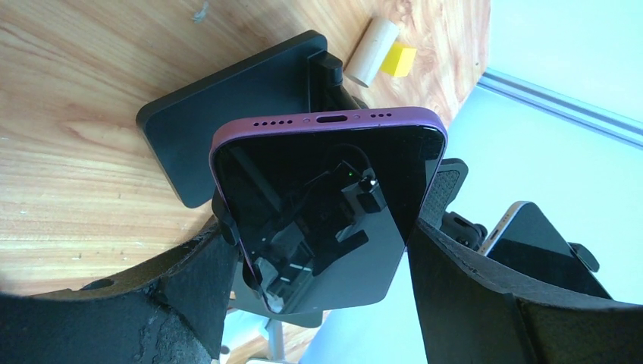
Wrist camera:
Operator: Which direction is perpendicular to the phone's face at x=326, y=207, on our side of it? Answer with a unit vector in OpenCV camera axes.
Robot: (0.09, 0.65, -0.76)
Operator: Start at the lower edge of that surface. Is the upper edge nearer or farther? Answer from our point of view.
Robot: Nearer
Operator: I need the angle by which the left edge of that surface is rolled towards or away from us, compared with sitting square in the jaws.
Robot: Towards by 6 degrees
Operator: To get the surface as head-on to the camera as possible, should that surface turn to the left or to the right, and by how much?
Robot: Turn it left by 8 degrees
